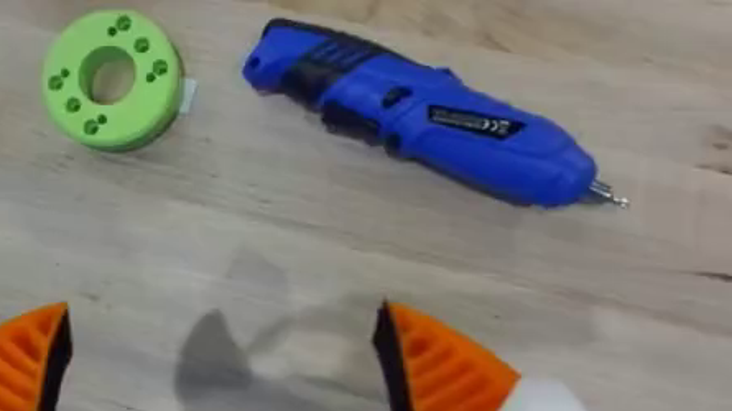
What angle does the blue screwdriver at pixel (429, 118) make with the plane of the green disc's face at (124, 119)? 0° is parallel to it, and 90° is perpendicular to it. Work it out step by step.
Ends: right (627, 205); left (253, 42)
Axis, left to right (right, down, forward): (0.89, 0.45, -0.04)
Other normal: (0.10, -0.17, -0.98)
Result: 3 degrees

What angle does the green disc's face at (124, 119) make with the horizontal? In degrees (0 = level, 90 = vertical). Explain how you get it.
Normal (right, down, forward): (0.10, -0.17, -0.98)
Up: (0.11, -0.17, -0.98)
Result: 1 degree

